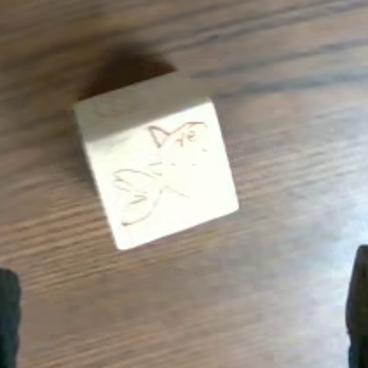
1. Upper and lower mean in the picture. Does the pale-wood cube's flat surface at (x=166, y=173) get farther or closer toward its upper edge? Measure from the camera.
Closer.
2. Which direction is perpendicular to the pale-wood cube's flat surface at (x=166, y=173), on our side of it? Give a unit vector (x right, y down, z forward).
(0.21, 0.41, -0.89)
